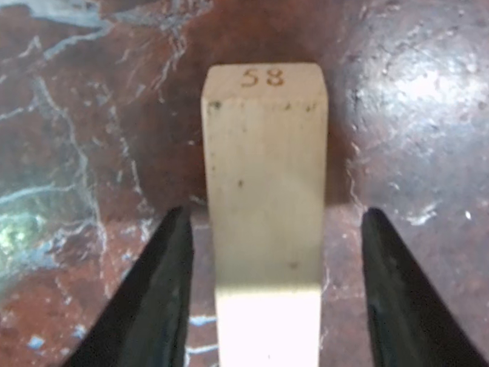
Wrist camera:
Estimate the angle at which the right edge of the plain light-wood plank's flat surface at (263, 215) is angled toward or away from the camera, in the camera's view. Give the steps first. Normal (right, down, forward): [-0.05, 0.64, -0.77]
Result: 1 degree toward the camera
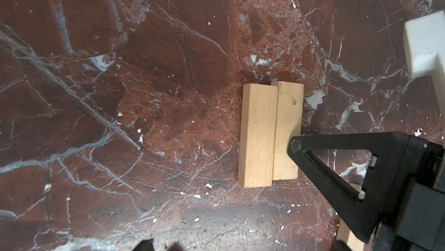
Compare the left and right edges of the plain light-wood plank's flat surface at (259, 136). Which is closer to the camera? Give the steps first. Normal (right, down, forward): [0.29, 0.08, -0.95]
Result: the left edge
